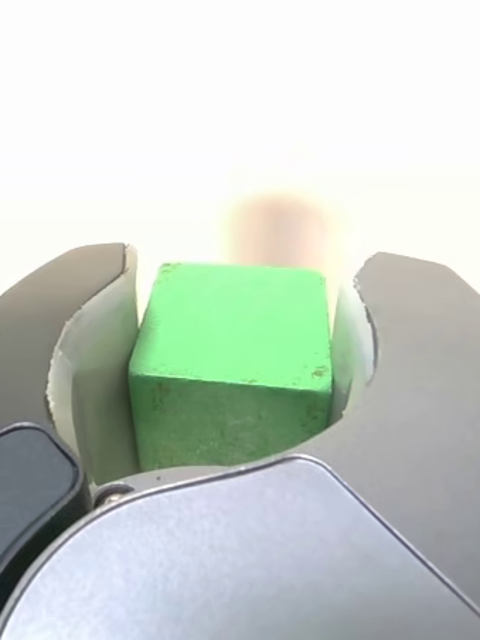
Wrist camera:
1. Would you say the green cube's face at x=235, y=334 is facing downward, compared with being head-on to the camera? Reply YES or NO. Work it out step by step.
Normal (right, down, forward): [0.05, -0.69, -0.72]
Result: NO
